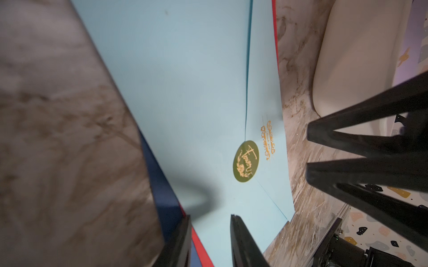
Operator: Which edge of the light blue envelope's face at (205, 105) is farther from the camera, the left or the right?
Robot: Right
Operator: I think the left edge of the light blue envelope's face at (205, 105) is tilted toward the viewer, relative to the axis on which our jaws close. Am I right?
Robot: Yes
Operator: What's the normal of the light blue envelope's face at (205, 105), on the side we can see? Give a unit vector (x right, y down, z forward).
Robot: (0.62, 0.16, -0.77)
